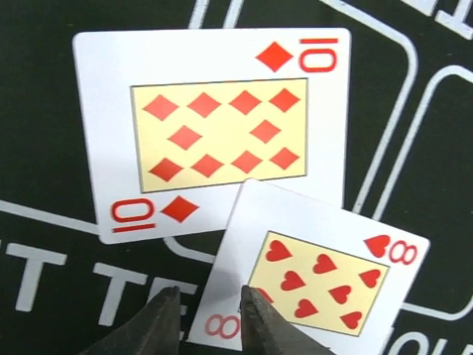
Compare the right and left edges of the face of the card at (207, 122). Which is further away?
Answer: Right.
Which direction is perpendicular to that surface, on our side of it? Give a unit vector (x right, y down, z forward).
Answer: x=0.33, y=0.16, z=-0.93
